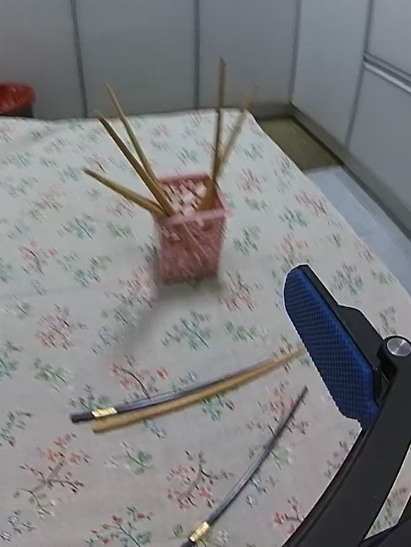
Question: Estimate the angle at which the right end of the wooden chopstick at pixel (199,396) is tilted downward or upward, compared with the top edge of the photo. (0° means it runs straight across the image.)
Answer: 20 degrees upward

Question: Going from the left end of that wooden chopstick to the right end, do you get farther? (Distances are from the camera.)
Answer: yes

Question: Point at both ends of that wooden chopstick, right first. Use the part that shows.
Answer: (303,349) and (91,428)

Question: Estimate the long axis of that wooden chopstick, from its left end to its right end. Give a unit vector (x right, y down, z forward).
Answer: (0.90, -0.29, 0.32)

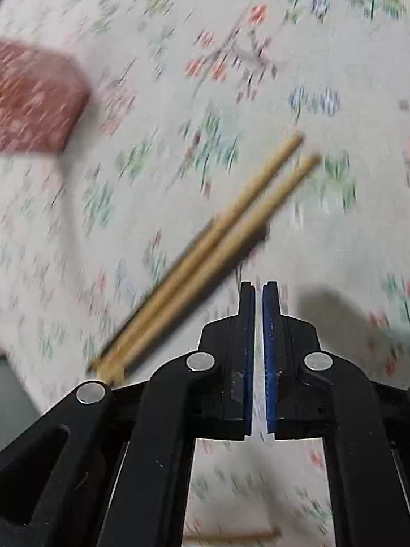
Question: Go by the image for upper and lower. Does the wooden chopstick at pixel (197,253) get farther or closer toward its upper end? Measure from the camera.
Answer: closer

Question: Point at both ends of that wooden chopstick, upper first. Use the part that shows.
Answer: (302,134) and (94,373)

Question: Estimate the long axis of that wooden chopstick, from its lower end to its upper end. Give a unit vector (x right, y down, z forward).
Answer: (0.55, -0.59, -0.60)

